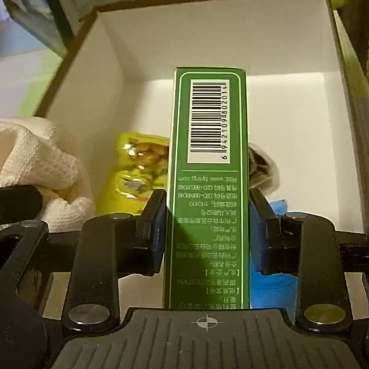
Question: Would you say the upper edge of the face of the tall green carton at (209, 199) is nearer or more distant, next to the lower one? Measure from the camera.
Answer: More distant

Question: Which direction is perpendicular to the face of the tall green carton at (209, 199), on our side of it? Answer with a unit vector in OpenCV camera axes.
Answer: [-0.05, -0.28, -0.96]

